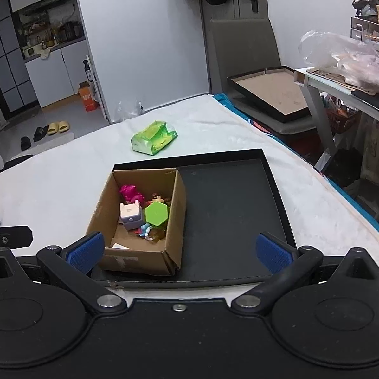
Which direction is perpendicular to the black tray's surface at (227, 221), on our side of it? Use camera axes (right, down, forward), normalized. [-0.11, -0.69, -0.72]
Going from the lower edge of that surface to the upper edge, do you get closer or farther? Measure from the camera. farther
